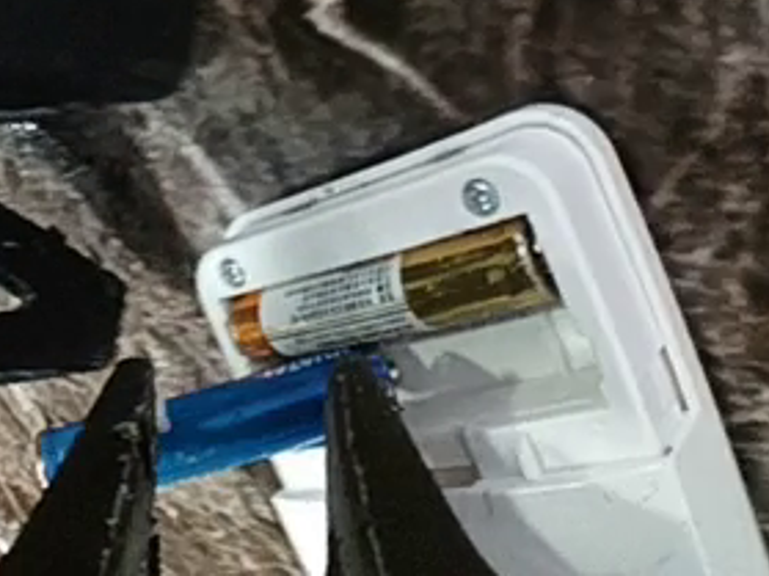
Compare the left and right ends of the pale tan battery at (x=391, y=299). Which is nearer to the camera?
The right end.

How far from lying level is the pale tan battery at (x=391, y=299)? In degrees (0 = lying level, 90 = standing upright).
3°.

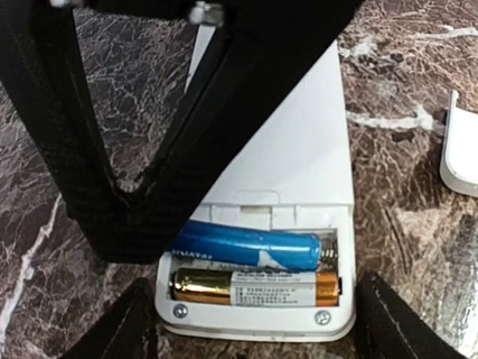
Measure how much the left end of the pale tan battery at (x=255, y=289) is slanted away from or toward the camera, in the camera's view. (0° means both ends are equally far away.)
Away from the camera by 7°.

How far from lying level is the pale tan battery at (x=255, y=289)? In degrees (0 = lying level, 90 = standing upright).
0°.

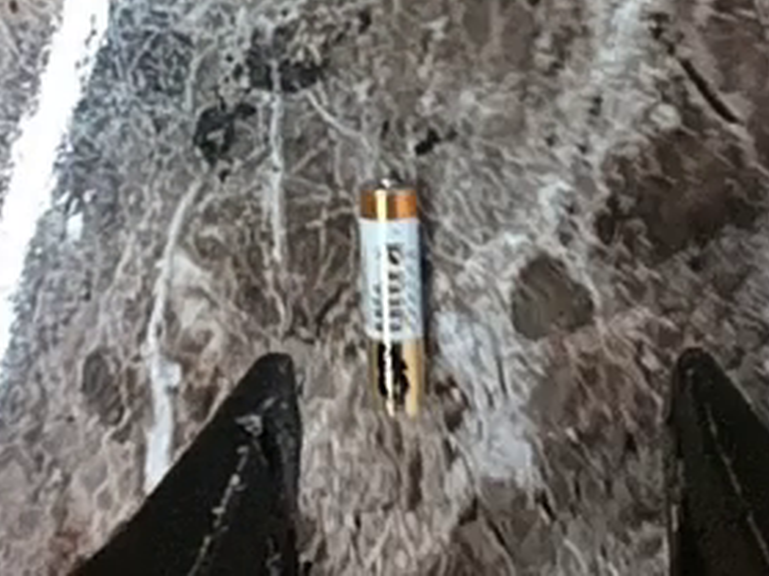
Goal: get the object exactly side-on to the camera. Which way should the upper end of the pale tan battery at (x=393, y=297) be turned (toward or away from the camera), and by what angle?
Turn it away from the camera by 25°.

